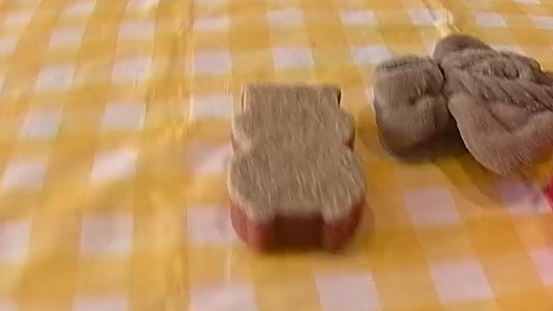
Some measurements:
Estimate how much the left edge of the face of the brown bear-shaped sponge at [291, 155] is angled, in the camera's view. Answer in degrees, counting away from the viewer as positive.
-2
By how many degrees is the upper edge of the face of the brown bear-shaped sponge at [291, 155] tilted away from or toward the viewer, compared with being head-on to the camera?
47° away.
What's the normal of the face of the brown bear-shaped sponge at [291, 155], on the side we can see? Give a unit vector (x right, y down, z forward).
x=0.01, y=-0.73, z=-0.69
